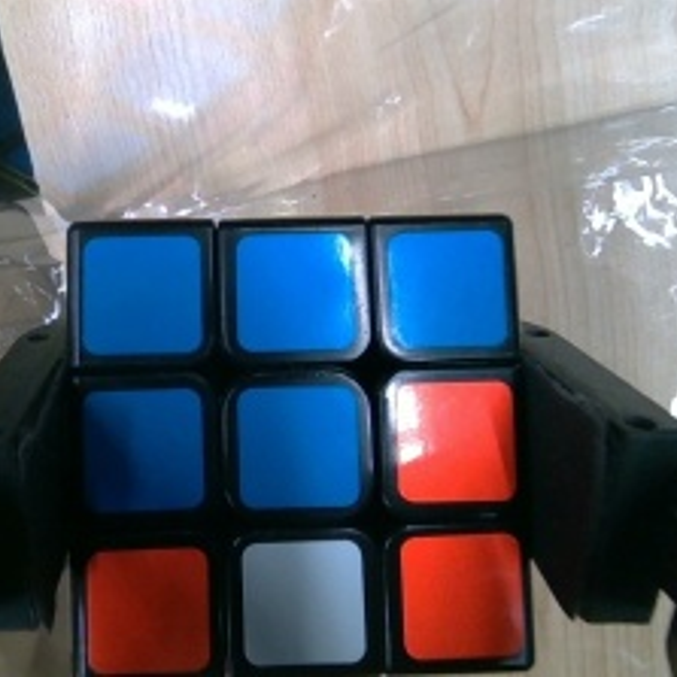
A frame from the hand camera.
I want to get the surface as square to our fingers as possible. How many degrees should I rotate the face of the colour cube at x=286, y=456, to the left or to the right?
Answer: 0 deg
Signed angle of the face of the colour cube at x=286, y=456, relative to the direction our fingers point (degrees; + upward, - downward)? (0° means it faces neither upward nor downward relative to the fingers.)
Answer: 24
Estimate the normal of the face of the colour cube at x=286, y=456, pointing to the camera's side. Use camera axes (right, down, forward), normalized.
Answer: x=0.18, y=-0.09, z=-0.98
